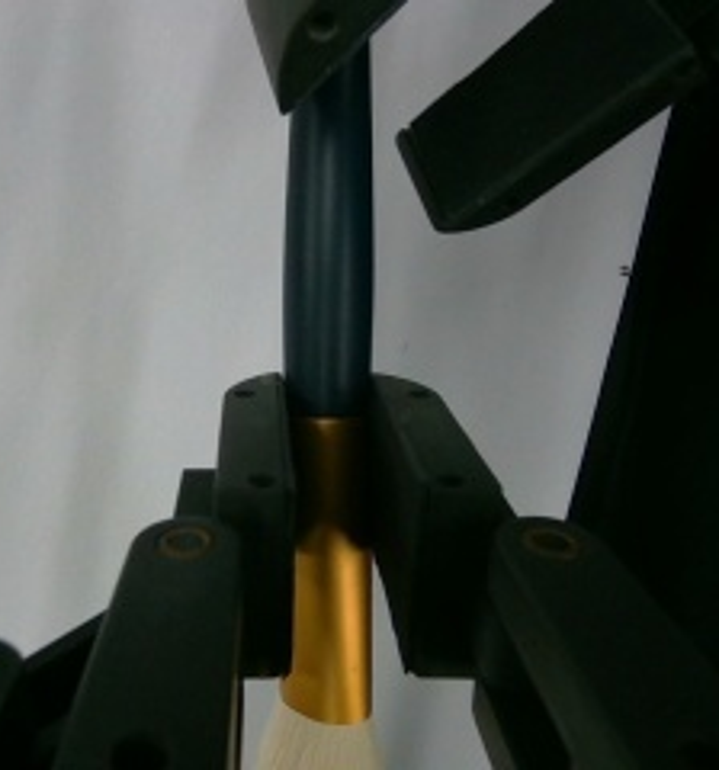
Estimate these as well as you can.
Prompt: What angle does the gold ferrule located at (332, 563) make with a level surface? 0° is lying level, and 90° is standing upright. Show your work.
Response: Ends: upper (333, 418); lower (332, 722)
Axis, lower to upper (right, down, forward): [0.00, -1.00, -0.03]
Up: [0.24, 0.09, -0.97]
Result: 3°

